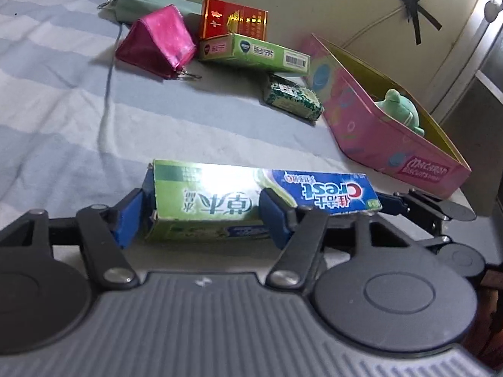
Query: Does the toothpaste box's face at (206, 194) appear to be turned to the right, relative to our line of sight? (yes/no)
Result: yes
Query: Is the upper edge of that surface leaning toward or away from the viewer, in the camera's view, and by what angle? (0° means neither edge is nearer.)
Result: away from the viewer by 27°
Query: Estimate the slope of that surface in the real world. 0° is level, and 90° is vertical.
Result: 11°
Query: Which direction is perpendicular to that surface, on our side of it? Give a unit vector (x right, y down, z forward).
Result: [0.42, -0.46, -0.78]
